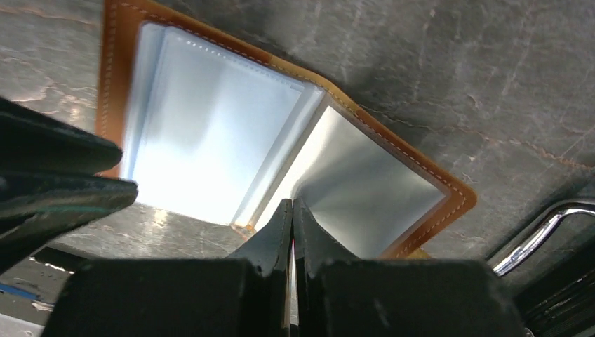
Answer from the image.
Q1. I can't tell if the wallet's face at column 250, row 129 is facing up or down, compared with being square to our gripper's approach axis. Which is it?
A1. Up.

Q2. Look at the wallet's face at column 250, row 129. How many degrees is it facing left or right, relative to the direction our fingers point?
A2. Left by 7°.

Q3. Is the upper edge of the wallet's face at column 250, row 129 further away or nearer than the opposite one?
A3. Nearer.

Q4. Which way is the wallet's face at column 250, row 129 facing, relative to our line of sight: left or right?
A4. Left.

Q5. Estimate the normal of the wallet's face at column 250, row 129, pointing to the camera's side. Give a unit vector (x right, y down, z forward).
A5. x=-0.12, y=0.50, z=-0.86

